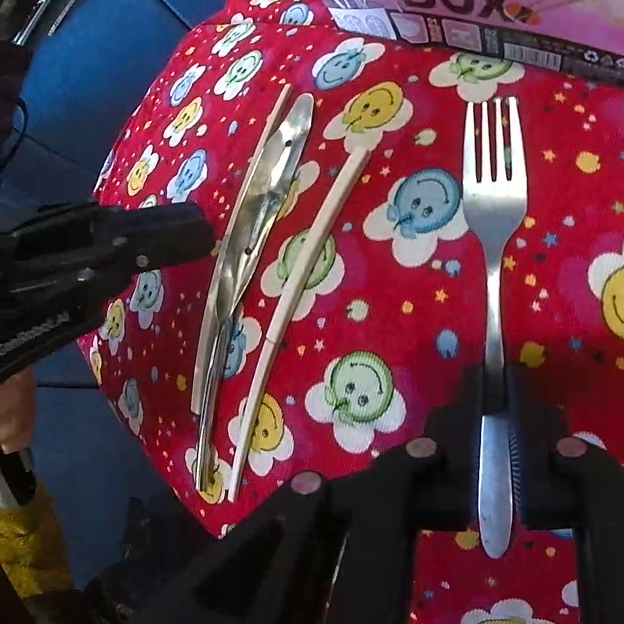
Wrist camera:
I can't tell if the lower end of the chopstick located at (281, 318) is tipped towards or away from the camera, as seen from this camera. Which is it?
Away from the camera.
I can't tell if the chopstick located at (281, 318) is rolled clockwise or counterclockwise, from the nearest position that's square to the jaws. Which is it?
Clockwise.
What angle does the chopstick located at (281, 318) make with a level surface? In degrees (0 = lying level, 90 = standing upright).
1°.
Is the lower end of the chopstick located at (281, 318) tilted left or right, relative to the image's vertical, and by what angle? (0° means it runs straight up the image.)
21° left.
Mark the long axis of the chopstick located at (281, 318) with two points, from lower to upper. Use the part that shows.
(230, 501) and (364, 145)
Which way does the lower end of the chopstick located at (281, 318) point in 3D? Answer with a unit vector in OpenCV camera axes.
x=-0.39, y=0.90, z=0.17
